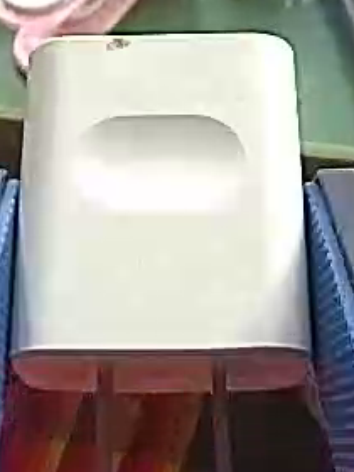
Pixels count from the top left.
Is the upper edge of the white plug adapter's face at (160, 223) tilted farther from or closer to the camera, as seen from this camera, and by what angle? 19 degrees farther
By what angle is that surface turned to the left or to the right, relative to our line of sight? 3 degrees left
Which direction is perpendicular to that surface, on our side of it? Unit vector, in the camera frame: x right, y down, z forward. [-0.03, -0.31, -0.95]
